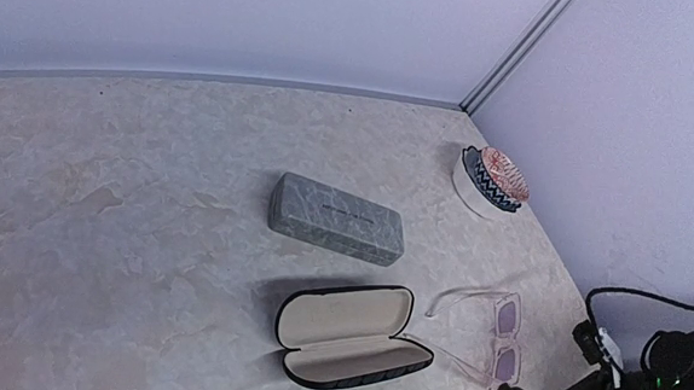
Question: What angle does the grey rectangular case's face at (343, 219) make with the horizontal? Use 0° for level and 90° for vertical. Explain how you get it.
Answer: Normal (right, down, forward): [0.50, -0.57, -0.65]
Up: [0.49, -0.59, -0.64]
Result: 1°

